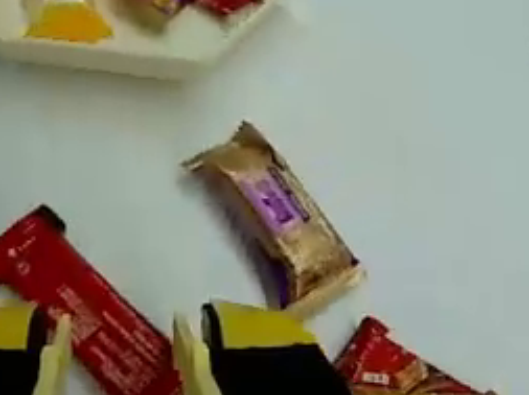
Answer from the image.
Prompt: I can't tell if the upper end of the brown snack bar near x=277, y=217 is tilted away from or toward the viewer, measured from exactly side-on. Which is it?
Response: Away.

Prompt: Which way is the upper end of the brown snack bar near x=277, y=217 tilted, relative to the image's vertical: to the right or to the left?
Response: Left.

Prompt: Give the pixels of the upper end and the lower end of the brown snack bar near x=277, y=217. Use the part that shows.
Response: x=219, y=136 and x=333, y=299

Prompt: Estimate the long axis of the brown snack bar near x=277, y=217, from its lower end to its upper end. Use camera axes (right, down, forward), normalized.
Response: x=-0.56, y=-0.77, z=0.29

